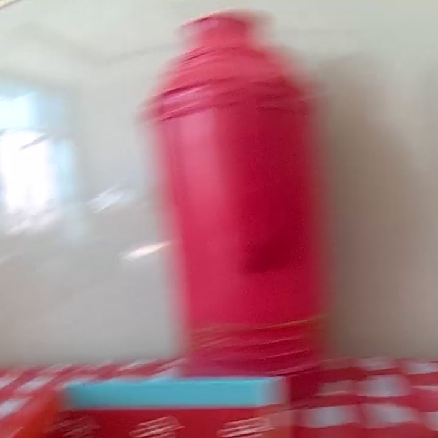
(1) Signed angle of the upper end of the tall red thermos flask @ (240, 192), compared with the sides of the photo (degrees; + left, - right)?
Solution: 7
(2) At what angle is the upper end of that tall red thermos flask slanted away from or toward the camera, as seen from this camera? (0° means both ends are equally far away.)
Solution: Toward by 1 degree.
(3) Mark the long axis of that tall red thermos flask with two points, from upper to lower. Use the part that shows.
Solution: (212, 14) and (260, 377)
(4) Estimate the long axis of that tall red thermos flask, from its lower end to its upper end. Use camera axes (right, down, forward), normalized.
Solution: (-0.12, -0.99, -0.06)
